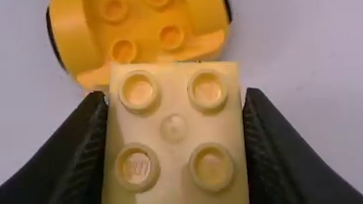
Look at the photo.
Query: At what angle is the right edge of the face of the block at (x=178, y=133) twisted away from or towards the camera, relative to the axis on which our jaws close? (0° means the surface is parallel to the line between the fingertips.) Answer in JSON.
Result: {"direction": "towards", "degrees": 3}
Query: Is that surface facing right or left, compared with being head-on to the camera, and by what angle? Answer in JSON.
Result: {"direction": "left", "degrees": 3}
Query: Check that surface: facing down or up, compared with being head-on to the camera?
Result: Up
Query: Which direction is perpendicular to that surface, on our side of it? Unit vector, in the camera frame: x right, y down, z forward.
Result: [-0.04, -0.24, -0.97]
